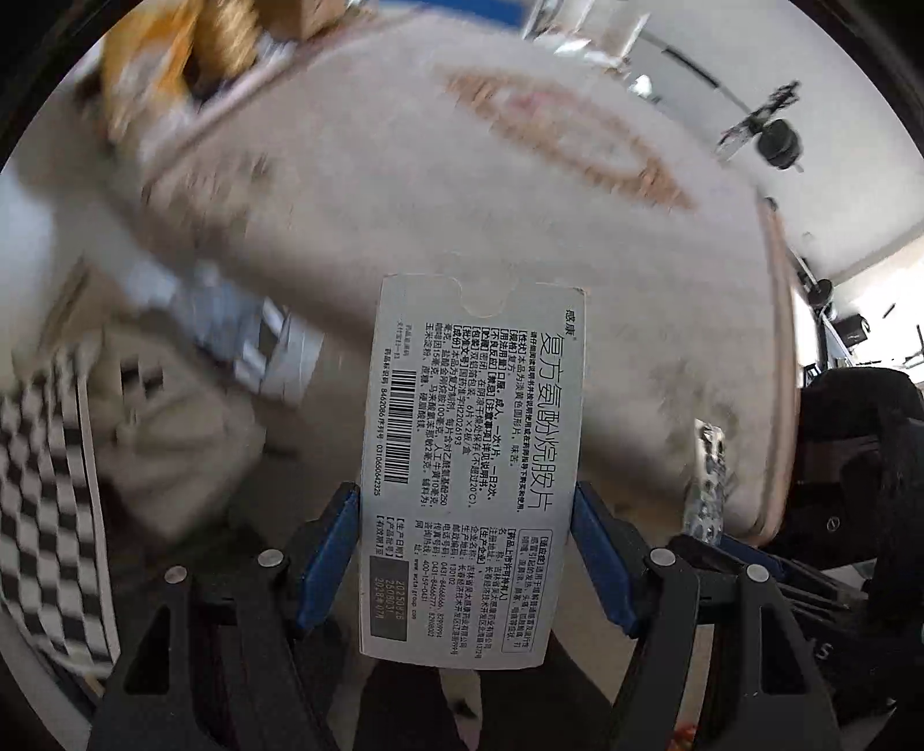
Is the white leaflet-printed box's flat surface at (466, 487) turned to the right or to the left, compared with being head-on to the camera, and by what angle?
left by 2°
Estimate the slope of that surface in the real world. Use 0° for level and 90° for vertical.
16°
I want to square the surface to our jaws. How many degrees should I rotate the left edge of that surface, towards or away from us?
turn it towards us by 3°
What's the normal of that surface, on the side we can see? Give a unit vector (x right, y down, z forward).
[-0.04, -0.11, -0.99]
